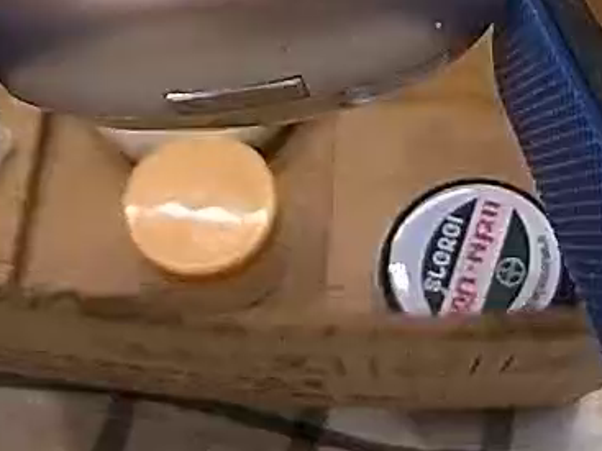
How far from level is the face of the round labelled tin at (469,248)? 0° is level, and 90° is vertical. 9°
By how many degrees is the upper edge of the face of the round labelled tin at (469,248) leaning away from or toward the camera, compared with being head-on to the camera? 17° away
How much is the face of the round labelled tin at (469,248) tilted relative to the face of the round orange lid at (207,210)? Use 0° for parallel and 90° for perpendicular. 6°
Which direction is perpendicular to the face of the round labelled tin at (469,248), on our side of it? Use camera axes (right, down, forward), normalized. [0.03, -0.31, -0.95]
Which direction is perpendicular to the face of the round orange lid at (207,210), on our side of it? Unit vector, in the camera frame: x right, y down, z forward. [-0.06, -0.25, -0.97]
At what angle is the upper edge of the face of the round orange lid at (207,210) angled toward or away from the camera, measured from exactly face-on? 16° away
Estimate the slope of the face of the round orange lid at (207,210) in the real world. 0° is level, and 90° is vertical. 3°
